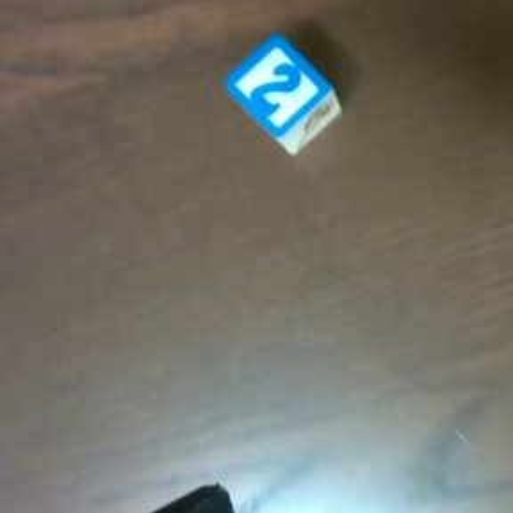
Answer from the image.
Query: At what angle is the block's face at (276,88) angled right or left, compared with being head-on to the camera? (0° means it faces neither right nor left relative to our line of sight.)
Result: 14° left
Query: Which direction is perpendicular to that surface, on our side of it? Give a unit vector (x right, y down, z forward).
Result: x=-0.28, y=-0.01, z=-0.96
